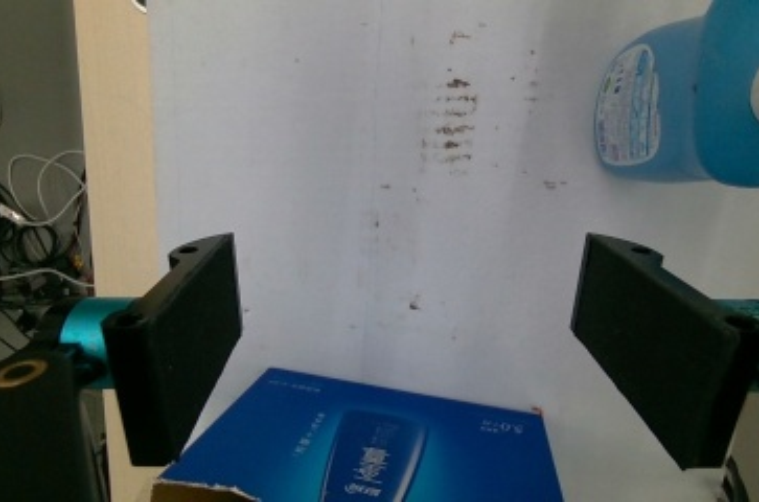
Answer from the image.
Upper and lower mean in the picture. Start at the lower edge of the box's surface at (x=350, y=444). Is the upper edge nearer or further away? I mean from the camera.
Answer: further away
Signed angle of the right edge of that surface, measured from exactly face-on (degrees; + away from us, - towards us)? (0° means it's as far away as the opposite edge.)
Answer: 5
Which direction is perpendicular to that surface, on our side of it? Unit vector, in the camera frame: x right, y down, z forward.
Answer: x=0.07, y=-0.98, z=-0.21
